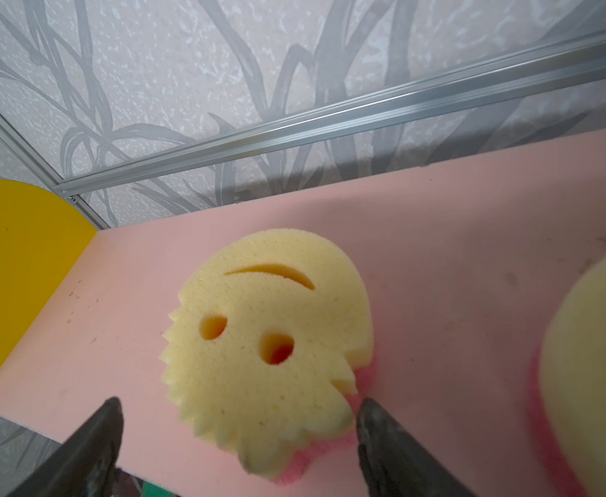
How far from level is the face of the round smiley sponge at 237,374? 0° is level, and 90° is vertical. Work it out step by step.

Normal (right, down, forward): x=-0.16, y=-0.62, z=-0.77
Up: x=-0.27, y=-0.64, z=-0.72
Result: 7 degrees

